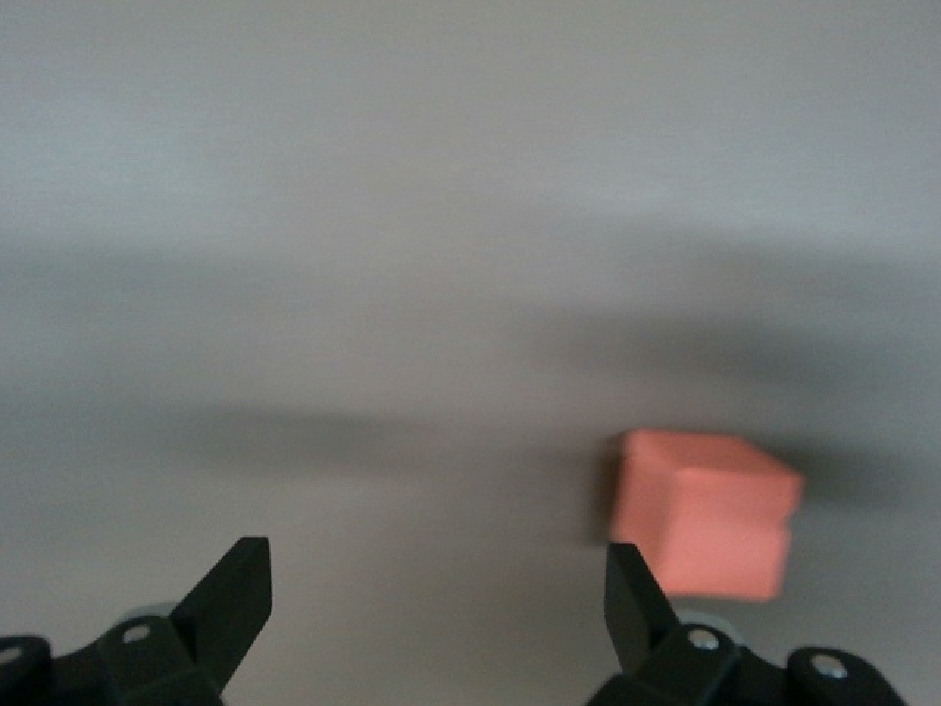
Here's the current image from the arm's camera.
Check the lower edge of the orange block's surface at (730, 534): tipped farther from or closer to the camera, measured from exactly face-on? Farther.
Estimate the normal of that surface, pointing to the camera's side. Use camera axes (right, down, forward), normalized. [0.05, 0.11, -0.99]
